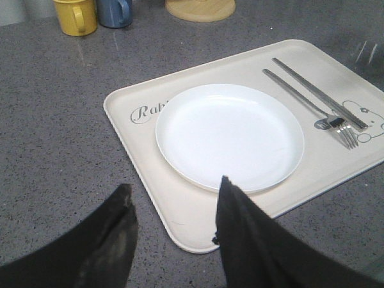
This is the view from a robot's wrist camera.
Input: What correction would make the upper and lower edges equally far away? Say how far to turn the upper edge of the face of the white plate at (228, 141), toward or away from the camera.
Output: turn it toward the camera by 42°
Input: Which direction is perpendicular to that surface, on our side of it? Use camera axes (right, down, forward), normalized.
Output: [0.05, -0.66, -0.75]
